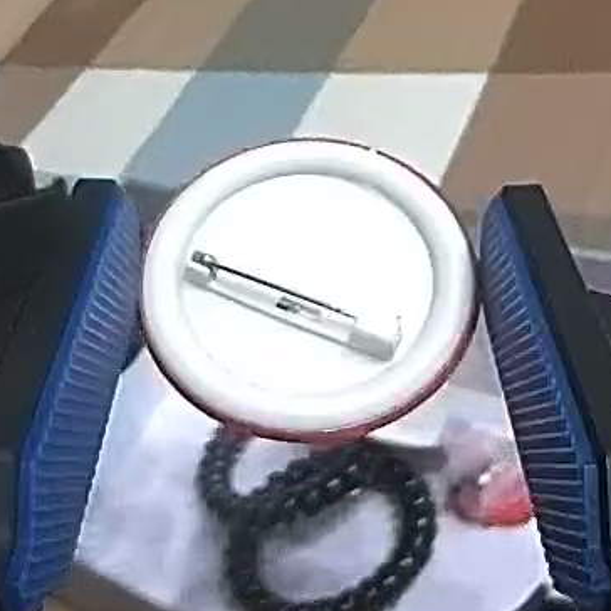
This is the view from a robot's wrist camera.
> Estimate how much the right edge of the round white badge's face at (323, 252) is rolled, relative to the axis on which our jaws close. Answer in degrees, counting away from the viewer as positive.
-5
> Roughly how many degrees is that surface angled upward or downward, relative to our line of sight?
up by 25 degrees
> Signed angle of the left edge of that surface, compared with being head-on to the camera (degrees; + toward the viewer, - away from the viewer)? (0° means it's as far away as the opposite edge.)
-4
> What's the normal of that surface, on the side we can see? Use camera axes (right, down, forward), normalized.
[-0.08, -0.38, -0.92]
